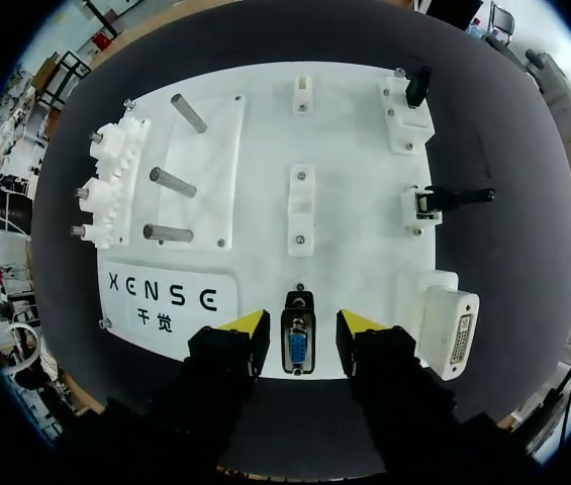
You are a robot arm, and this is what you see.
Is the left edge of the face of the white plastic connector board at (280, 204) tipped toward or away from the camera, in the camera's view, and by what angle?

6° away from the camera

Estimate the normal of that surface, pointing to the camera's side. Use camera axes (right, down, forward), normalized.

x=-0.07, y=-0.01, z=-1.00

